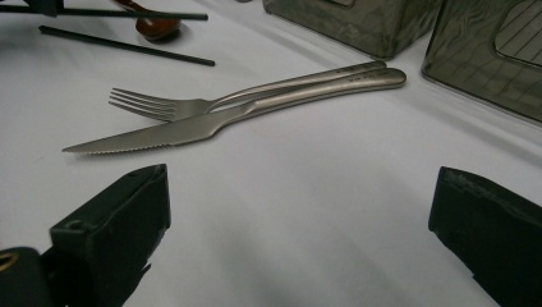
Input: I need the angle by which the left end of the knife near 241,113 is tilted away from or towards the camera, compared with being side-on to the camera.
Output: 1° towards
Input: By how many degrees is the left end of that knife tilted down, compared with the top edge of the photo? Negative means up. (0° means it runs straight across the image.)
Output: 15
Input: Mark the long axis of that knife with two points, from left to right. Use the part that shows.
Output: 66,160 and 404,70
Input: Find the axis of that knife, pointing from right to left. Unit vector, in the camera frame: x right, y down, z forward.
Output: [-0.96, 0.27, -0.07]
